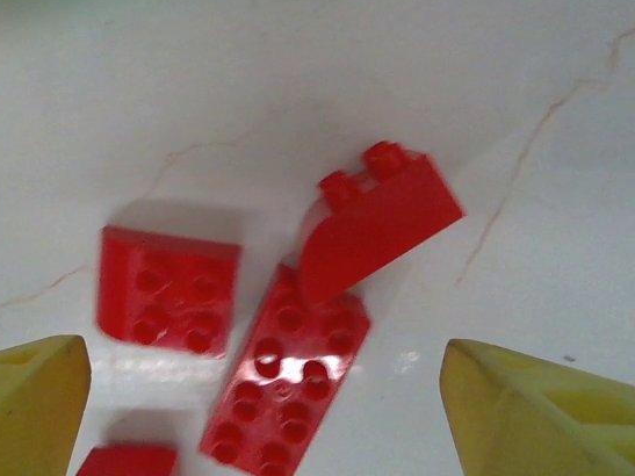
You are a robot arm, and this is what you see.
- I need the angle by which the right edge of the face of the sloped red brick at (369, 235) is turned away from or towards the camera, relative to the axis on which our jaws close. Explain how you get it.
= Normal (right, down, forward): x=0.01, y=0.25, z=-0.97
Line between the fingertips: x=0.99, y=0.00, z=0.11
Result: 6° towards the camera.
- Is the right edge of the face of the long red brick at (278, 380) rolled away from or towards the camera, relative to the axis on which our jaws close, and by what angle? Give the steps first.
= Normal (right, down, forward): x=0.00, y=0.26, z=-0.96
Line between the fingertips: x=0.99, y=0.00, z=0.11
Result: 6° towards the camera.
